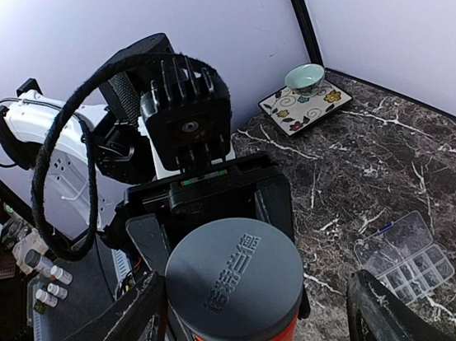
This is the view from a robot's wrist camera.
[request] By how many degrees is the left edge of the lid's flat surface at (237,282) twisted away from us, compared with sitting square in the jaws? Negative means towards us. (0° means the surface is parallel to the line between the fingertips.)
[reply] 3
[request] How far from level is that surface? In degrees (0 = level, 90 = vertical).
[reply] 19°
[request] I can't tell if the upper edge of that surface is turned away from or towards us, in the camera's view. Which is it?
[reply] away
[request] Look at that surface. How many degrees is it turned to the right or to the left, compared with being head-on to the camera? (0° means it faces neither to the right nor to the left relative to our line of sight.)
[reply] 8° left
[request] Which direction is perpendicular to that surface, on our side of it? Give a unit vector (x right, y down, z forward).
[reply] [-0.13, -0.78, -0.61]
